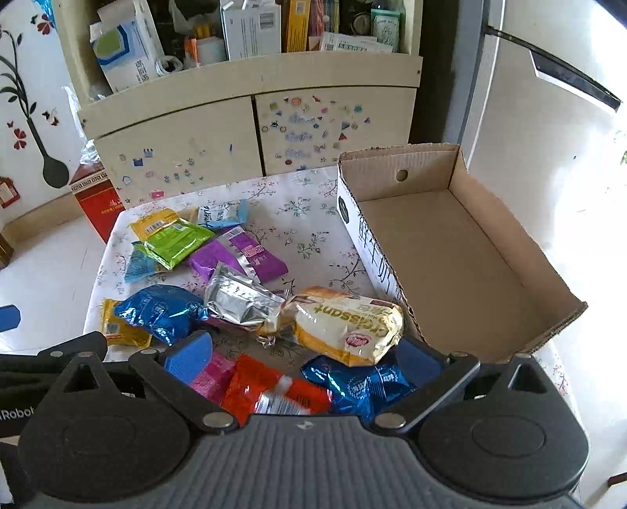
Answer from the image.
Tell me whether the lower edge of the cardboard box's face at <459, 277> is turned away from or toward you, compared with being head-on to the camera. toward
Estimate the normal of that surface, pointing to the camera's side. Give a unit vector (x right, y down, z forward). x=-0.06, y=-0.64, z=-0.76
